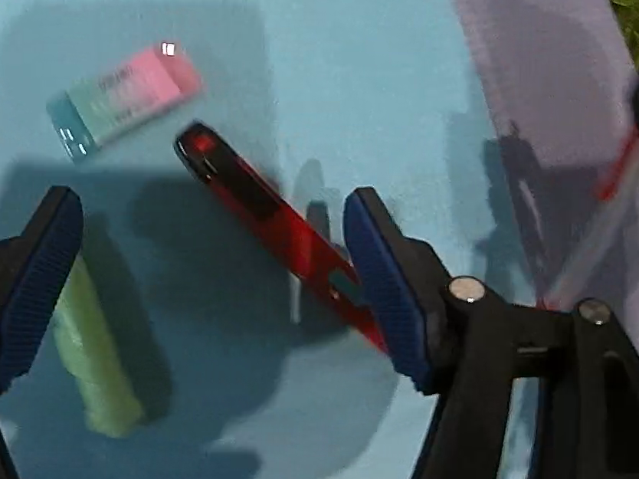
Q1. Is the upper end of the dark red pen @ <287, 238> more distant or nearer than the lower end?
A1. Nearer.

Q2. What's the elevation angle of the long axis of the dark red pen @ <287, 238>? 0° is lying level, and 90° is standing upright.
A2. 1 degree.

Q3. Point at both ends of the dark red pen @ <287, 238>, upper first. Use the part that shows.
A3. <188, 126> and <388, 345>

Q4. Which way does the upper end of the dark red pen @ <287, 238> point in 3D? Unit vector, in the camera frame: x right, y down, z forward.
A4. (-0.66, -0.73, -0.21)

